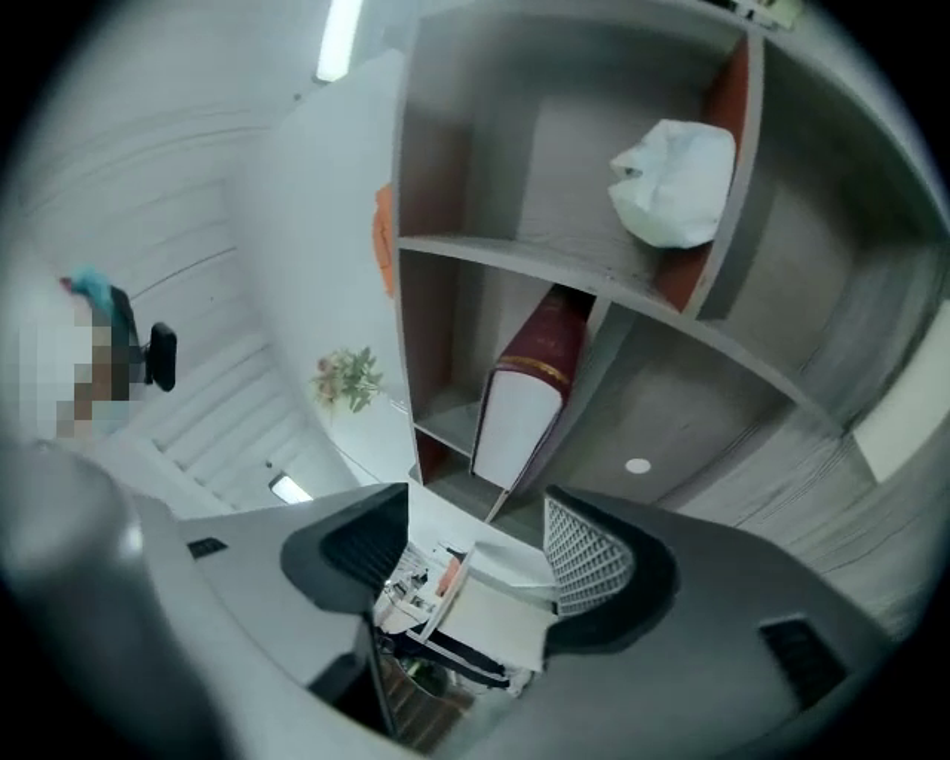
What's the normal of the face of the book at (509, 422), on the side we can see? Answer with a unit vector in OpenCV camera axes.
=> (-0.44, 0.60, -0.67)
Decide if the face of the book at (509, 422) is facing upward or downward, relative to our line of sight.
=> down
